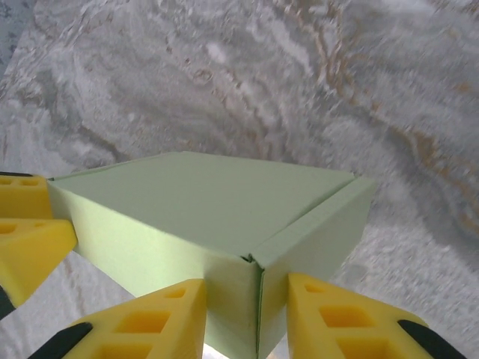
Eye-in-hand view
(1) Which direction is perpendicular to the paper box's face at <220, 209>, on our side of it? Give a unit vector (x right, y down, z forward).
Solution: [-0.03, -0.95, -0.30]
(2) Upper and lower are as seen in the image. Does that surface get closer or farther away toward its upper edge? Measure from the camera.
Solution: farther away
